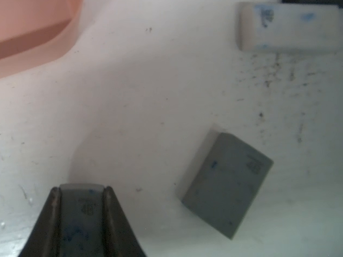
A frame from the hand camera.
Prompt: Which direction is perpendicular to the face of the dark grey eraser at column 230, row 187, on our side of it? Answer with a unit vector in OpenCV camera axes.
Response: [0.33, 0.08, -0.94]

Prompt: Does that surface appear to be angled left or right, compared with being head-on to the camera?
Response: right

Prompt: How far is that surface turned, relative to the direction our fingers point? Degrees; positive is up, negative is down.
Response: 31

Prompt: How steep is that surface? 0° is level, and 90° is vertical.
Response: 4°

